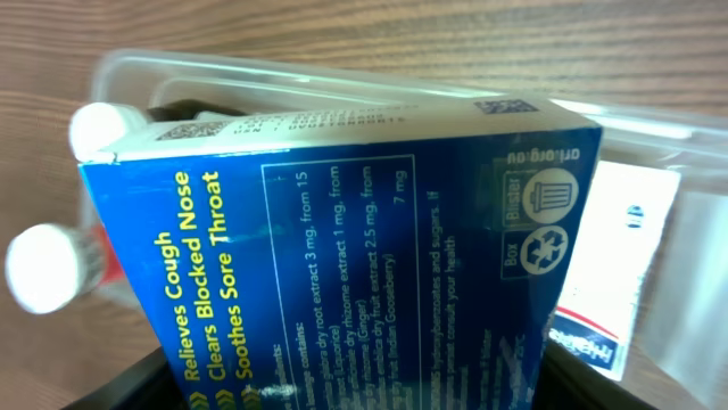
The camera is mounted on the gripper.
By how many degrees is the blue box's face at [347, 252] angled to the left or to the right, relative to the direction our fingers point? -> 0°
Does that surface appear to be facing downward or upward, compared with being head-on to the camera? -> Down
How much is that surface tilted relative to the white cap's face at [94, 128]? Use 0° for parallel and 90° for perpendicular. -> 24°
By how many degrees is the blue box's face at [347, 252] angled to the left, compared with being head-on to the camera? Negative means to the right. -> 3
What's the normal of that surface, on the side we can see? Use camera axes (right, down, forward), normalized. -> x=0.00, y=0.35, z=-0.94
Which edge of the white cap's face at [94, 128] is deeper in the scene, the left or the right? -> Left
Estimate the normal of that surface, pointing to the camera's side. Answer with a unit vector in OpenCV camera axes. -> x=-0.26, y=0.03, z=-0.97
